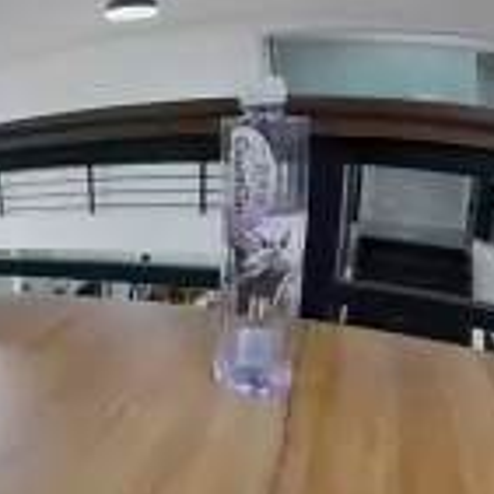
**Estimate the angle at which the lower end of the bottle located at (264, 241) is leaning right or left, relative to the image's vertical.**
3 degrees left

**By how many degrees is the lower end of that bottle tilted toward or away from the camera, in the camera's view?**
13 degrees away

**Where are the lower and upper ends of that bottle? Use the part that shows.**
(250, 394) and (265, 78)

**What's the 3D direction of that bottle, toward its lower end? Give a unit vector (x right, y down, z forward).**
(-0.04, 0.97, 0.23)

